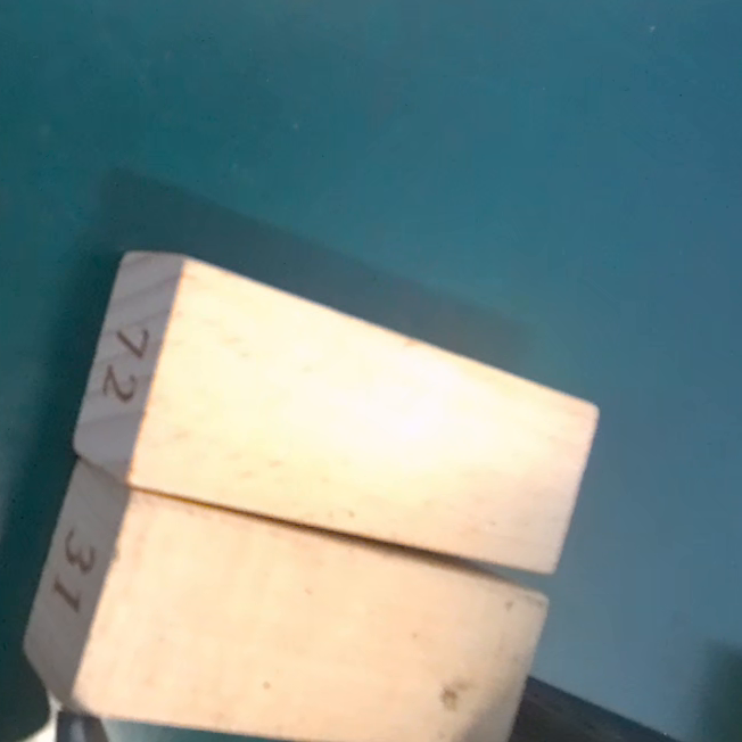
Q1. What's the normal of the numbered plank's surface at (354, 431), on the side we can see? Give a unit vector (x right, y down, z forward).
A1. [0.70, 0.16, -0.70]

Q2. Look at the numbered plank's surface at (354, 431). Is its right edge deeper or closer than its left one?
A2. Deeper

